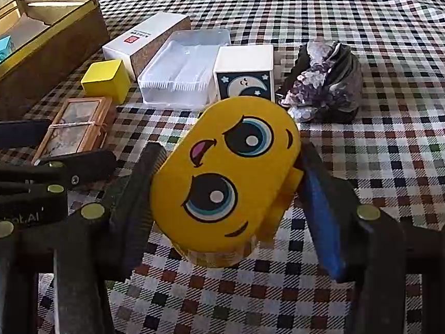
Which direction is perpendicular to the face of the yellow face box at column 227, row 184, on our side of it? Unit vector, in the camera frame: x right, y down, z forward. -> x=-0.04, y=-0.44, z=-0.90
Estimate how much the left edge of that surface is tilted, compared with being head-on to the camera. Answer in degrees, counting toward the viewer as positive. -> -2
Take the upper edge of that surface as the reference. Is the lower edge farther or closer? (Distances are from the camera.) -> closer
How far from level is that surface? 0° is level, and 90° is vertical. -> 13 degrees
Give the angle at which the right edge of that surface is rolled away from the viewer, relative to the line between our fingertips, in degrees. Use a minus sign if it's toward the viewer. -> -2
